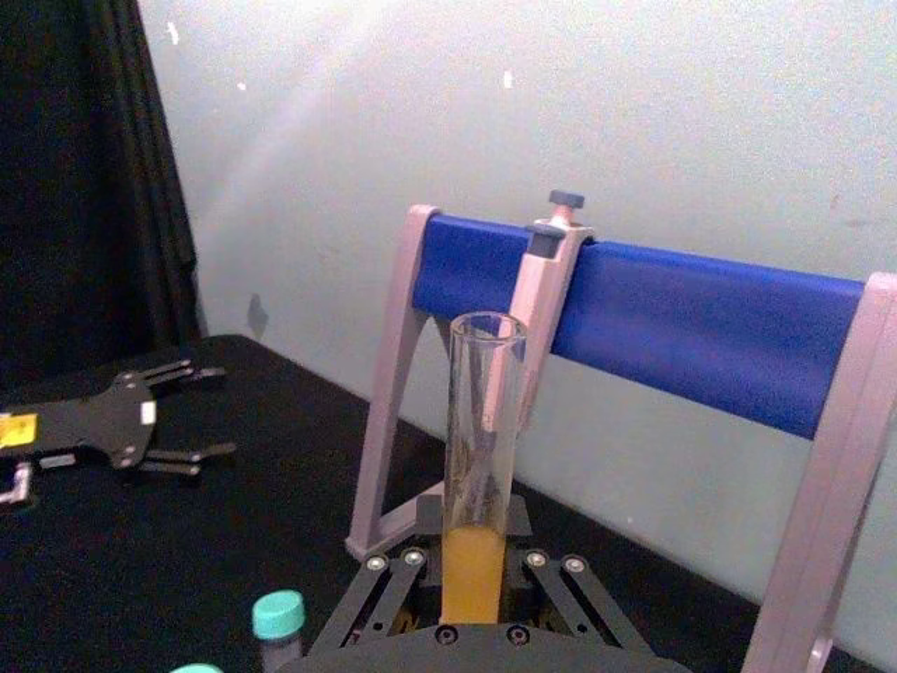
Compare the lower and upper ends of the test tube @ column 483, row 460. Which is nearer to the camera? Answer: Upper.
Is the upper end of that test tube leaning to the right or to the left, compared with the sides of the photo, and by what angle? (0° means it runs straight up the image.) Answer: 6° right.
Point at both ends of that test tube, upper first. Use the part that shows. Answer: column 499, row 312 and column 464, row 624
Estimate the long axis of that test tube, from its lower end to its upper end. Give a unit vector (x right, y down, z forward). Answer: [0.06, -0.91, -0.41]
